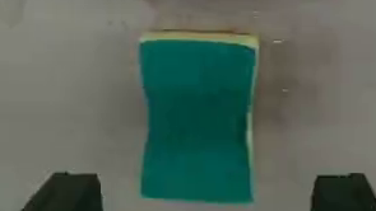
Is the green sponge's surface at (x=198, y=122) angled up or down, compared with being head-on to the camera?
Down
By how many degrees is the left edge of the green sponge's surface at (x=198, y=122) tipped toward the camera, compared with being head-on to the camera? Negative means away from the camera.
-8
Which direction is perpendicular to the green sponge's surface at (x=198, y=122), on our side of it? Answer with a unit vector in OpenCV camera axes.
[-0.16, 0.32, -0.94]
